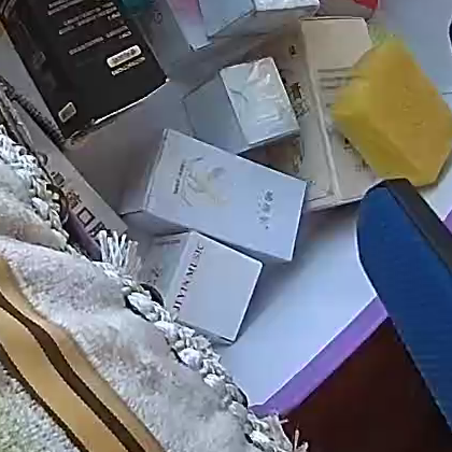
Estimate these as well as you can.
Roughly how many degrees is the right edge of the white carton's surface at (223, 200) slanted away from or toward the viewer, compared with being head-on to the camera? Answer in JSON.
{"direction": "away", "degrees": 31}
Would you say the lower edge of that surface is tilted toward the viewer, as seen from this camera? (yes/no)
yes
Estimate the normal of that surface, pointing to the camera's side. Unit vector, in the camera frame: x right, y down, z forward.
[0.52, -0.10, -0.85]
